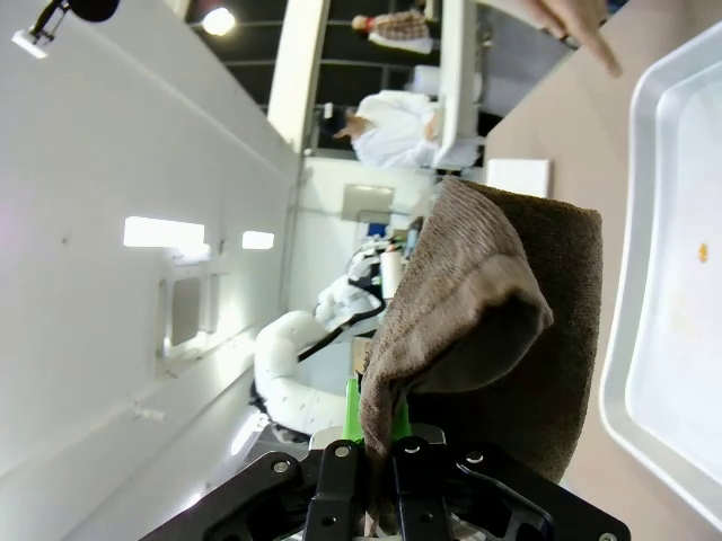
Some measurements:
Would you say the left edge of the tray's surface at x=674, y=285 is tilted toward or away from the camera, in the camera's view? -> Away from the camera.
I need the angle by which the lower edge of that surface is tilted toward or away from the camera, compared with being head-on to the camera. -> Toward the camera by 9°.
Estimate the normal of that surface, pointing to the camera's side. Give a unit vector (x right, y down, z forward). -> x=-0.99, y=-0.11, z=0.00
